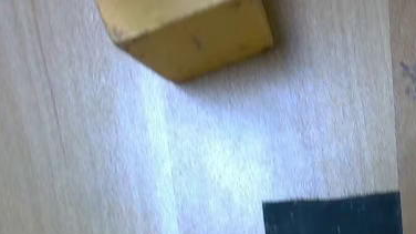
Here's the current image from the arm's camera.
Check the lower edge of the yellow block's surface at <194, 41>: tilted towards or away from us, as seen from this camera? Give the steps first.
Normal (right, down, forward): [0.29, 0.91, -0.29]
Result: Away
